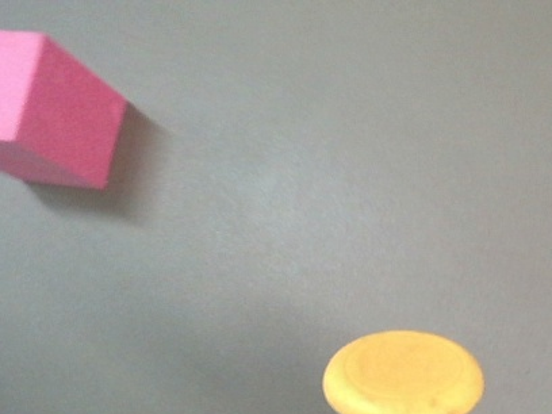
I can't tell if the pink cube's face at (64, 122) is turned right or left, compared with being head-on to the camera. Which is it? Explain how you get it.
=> Normal (right, down, forward): [0.89, 0.11, -0.44]
Result: Right.
